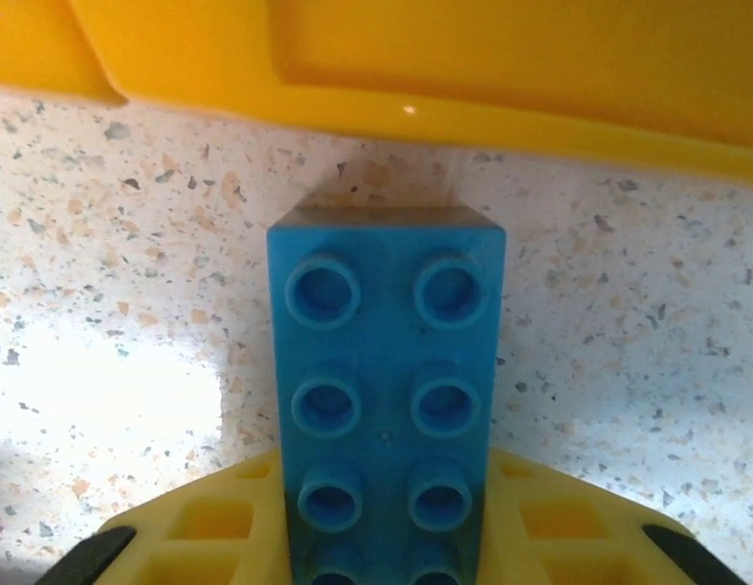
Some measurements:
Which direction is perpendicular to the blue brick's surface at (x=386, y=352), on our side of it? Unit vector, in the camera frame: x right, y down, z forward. (0.01, 0.29, -0.96)
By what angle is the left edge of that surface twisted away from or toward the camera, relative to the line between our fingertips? 1 degree toward.
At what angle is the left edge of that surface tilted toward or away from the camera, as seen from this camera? 2 degrees toward.
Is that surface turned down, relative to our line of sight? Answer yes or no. Yes.
